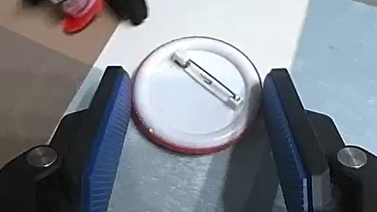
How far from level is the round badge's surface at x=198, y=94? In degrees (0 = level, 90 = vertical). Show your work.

Normal (right, down, forward): x=-0.02, y=-0.43, z=-0.90
Up: x=-0.02, y=-0.42, z=-0.91
Result: 1°

